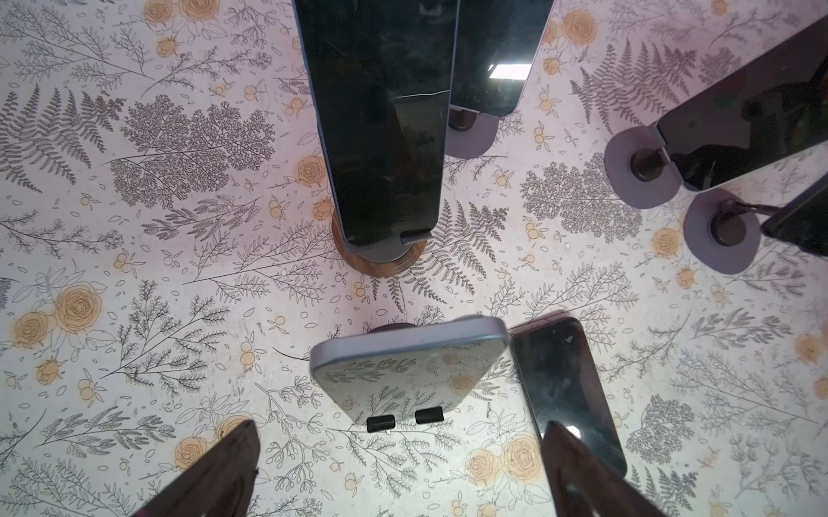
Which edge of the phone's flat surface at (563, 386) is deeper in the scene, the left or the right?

The right edge

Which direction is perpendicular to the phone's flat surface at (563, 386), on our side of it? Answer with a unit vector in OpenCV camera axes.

(0.08, -0.12, -0.99)

